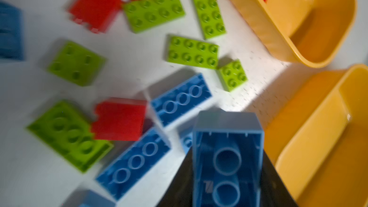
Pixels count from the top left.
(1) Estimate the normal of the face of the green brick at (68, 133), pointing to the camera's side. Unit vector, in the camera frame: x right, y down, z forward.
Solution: x=0.20, y=0.11, z=-0.97
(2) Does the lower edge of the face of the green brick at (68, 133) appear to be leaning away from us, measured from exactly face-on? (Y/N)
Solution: Y
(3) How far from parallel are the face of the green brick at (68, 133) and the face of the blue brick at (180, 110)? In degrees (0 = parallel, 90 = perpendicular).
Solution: 4 degrees
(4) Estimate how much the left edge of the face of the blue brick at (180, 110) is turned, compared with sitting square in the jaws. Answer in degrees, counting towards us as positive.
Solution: 21
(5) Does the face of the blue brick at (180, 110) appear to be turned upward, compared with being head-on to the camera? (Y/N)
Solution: N
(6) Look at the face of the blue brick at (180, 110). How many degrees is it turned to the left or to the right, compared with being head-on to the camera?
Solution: 6 degrees to the right
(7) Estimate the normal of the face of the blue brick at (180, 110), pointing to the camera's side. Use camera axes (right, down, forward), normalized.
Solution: x=0.12, y=0.12, z=-0.99
